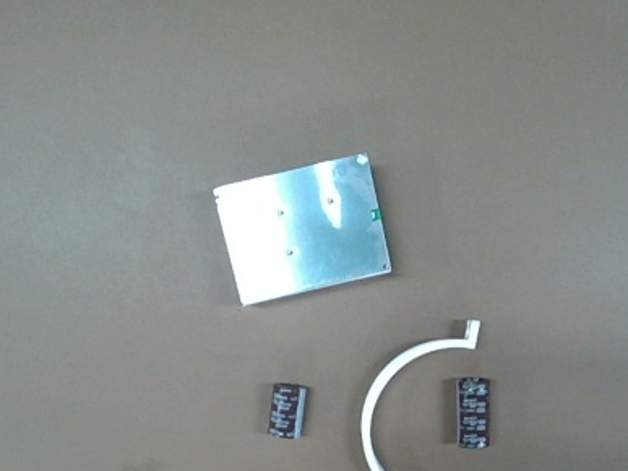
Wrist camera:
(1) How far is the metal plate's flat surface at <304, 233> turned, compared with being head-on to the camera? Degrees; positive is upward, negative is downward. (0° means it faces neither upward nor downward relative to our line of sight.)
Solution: 3
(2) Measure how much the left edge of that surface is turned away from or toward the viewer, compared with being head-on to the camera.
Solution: 2° away
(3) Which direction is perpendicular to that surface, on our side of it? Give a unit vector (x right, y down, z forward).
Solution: (-0.01, -0.05, -1.00)
